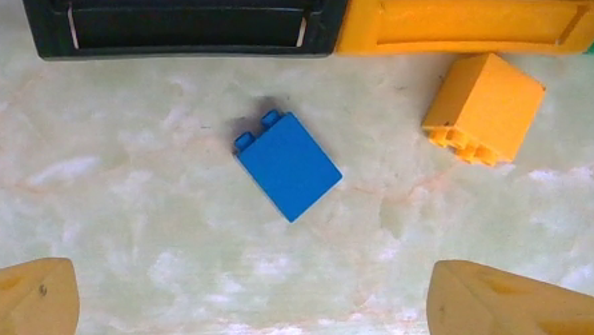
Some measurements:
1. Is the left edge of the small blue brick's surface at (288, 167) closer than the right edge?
yes
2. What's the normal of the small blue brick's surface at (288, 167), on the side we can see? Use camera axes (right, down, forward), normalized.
x=0.23, y=0.08, z=-0.97
